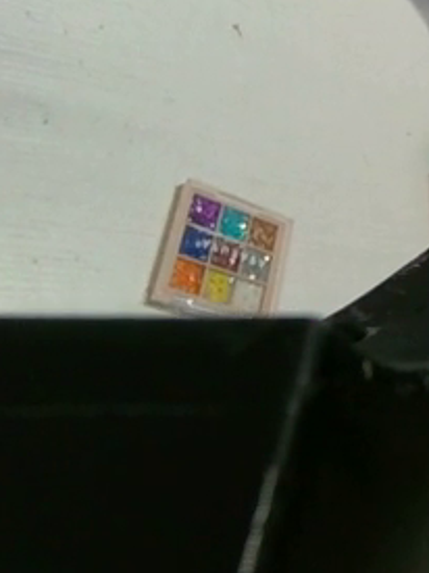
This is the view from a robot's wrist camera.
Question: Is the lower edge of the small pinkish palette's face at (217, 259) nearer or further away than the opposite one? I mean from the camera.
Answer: nearer

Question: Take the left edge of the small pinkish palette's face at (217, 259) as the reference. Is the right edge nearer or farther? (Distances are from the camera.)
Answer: farther

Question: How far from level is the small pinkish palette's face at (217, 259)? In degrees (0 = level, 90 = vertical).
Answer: 1 degree

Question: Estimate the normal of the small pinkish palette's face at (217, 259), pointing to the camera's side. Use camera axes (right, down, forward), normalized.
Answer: (0.51, -0.22, -0.83)

